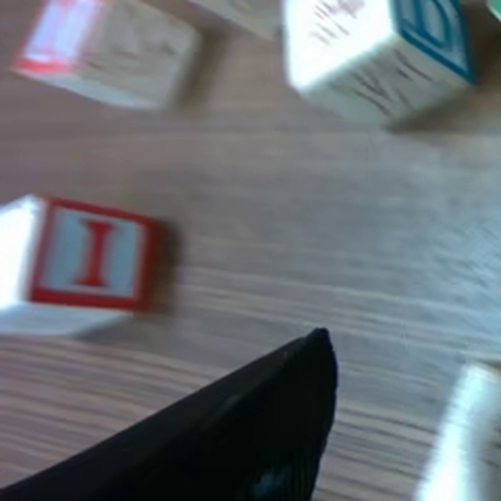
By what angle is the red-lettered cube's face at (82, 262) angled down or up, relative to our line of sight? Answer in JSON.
{"direction": "up", "degrees": 13}
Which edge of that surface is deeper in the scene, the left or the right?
The right edge
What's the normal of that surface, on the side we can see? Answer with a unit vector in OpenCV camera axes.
x=0.60, y=-0.21, z=-0.77
